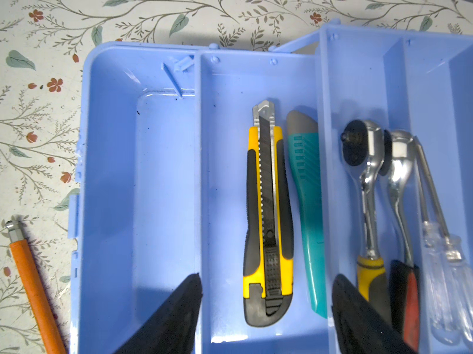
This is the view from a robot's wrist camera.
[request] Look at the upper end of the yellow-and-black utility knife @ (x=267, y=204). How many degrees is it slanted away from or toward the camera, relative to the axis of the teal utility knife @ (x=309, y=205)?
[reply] 7 deg away
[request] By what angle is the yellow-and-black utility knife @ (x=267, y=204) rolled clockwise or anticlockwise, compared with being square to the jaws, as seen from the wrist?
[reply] 2 deg anticlockwise
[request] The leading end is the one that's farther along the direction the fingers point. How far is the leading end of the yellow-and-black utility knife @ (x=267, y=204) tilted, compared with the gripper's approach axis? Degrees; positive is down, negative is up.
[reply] -55
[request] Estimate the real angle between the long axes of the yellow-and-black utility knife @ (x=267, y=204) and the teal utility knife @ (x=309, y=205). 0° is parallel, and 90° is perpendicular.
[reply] 8 deg
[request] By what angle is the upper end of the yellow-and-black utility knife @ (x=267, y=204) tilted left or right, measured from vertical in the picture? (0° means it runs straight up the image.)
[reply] 2 deg left
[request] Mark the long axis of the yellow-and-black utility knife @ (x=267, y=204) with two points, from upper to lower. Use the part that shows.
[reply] (x=264, y=100) and (x=270, y=326)
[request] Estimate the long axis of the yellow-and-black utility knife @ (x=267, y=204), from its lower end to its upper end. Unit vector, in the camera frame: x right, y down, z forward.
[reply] (-0.01, -0.99, 0.13)
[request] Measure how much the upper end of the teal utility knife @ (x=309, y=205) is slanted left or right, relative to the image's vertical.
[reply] 6 deg left
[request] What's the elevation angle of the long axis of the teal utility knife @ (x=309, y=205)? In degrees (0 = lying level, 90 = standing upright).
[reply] 4 deg
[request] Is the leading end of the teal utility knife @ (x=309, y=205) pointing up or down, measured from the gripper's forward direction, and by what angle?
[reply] 62 deg up
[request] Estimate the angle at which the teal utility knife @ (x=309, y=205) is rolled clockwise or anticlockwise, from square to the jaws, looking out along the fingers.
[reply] 6 deg anticlockwise
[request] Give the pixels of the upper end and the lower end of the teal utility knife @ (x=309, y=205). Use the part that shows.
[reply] (x=300, y=109) and (x=320, y=317)
